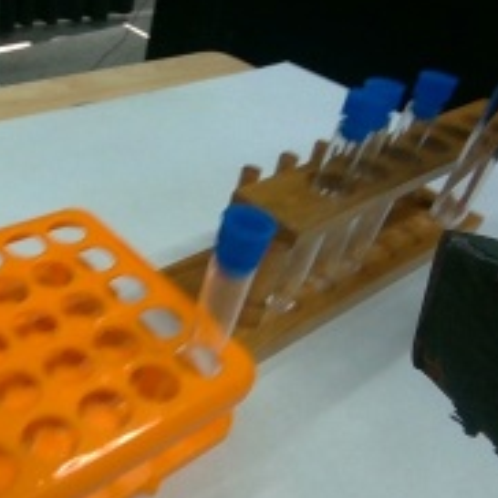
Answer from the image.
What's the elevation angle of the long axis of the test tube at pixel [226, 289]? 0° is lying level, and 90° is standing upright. 84 deg
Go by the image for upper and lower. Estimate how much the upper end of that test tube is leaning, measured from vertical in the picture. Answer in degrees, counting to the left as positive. -18
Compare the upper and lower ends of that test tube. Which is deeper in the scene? Lower
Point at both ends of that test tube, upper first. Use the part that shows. [253, 206] and [198, 373]
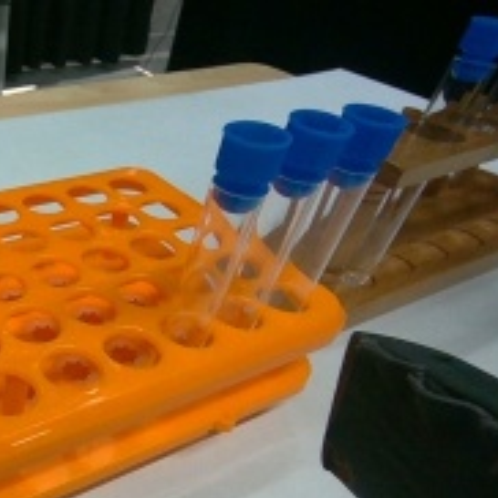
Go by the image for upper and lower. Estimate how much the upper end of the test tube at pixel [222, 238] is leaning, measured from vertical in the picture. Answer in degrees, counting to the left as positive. -20
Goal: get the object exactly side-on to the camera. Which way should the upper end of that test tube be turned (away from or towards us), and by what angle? Turn it 36 deg away from us
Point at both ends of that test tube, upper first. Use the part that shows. [264, 123] and [183, 343]
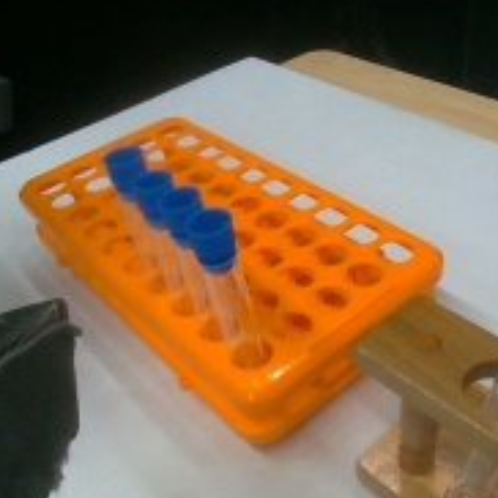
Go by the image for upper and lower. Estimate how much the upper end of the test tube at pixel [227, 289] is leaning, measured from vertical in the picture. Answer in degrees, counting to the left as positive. 16
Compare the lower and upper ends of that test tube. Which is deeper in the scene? Lower
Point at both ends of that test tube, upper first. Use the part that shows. [204, 209] and [251, 368]
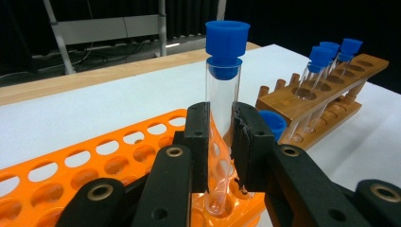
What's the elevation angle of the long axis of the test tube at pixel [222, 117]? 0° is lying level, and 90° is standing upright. 81 deg
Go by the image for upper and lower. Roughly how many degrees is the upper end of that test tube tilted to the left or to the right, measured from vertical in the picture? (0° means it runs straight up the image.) 3 deg right
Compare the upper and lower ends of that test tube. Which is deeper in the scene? Lower
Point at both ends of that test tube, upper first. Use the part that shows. [227, 21] and [217, 215]
